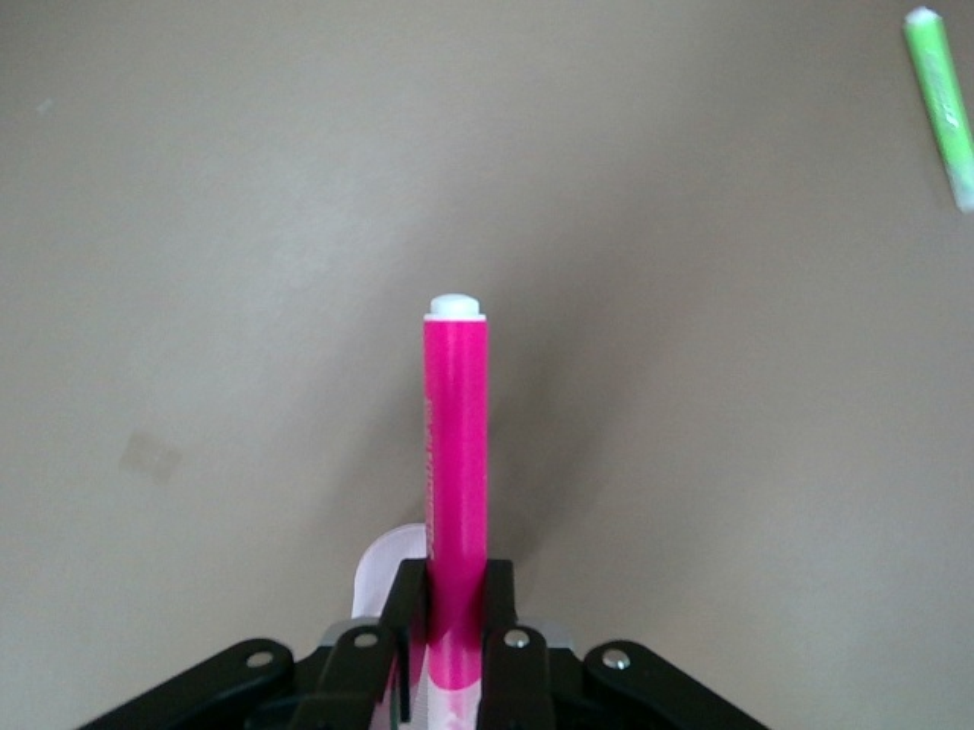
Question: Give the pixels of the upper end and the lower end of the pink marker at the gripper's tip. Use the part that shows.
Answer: <457, 295> and <456, 689>

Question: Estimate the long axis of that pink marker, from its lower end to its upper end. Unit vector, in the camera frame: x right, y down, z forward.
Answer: [0.01, -0.98, -0.18]

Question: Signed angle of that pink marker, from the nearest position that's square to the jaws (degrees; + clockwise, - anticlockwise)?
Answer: 2

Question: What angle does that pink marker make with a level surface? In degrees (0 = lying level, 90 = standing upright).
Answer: 3 deg

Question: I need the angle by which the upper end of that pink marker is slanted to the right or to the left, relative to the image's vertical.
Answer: 0 deg

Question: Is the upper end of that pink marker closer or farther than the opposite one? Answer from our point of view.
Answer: closer

